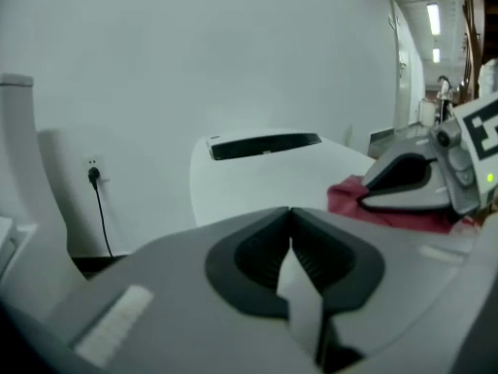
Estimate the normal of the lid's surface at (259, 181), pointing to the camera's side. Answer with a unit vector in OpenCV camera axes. [0.02, -0.77, -0.63]
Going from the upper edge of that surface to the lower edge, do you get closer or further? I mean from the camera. closer
